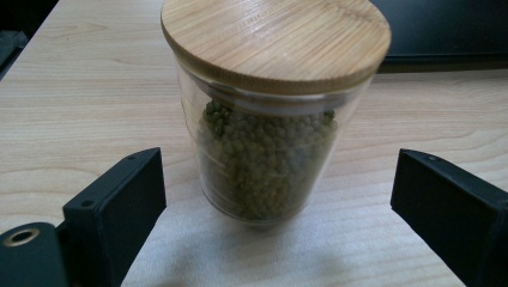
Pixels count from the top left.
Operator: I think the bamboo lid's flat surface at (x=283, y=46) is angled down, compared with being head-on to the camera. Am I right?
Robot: no
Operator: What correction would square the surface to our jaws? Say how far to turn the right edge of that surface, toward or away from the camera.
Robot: turn it toward the camera by 3°
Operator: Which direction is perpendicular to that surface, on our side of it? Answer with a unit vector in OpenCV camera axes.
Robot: (0.06, -0.60, -0.80)
